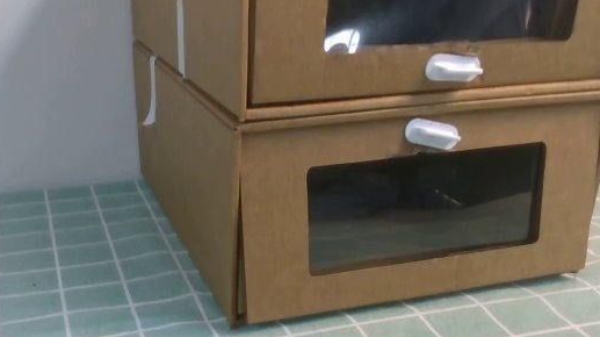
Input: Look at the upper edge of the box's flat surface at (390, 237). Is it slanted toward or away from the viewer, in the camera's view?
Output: toward
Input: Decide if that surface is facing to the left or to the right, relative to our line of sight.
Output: right
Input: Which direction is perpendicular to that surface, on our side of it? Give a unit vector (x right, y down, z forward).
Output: [0.40, 0.22, -0.89]
